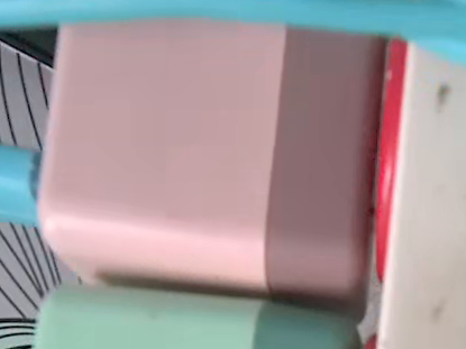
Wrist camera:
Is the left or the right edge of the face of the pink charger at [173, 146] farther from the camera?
the left edge
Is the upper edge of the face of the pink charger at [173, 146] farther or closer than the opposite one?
farther
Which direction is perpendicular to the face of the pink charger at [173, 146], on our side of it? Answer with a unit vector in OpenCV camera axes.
[-0.32, -0.35, -0.88]
